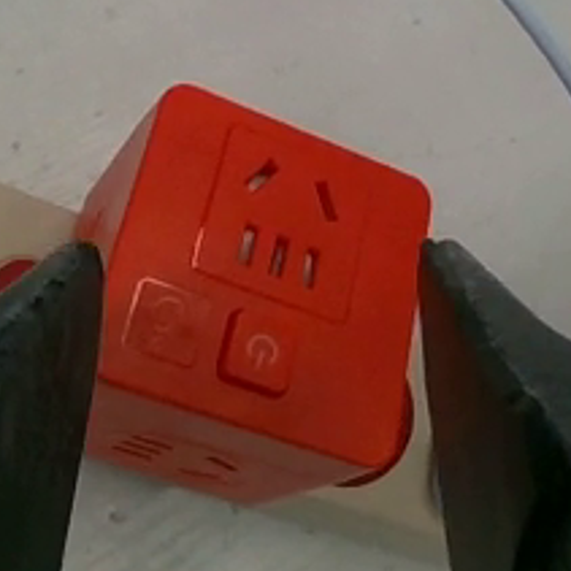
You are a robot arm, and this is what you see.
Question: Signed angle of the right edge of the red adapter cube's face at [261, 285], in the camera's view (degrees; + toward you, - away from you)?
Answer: -21

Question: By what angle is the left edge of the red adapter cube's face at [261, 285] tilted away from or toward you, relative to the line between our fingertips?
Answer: toward by 23°

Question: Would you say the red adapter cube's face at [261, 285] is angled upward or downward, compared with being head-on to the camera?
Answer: up

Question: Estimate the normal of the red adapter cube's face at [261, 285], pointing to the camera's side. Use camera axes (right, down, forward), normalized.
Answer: x=0.37, y=-0.20, z=-0.91

